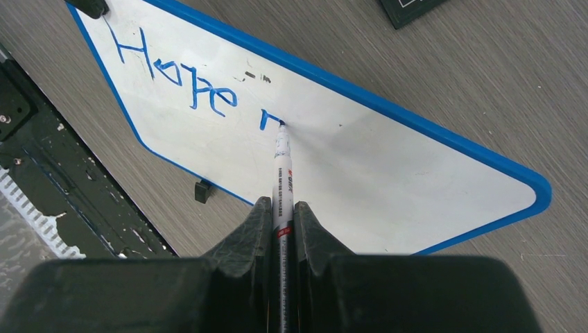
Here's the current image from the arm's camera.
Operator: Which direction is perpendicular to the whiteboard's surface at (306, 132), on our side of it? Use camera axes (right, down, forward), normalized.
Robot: x=-0.42, y=0.77, z=-0.49
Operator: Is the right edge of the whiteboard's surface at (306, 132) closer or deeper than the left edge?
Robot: closer
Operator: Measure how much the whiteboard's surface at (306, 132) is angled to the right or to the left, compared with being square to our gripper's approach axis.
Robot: left by 25°
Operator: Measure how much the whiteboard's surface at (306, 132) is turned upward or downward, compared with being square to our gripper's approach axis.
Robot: down by 9°
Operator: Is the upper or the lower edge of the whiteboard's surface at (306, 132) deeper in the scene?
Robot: lower
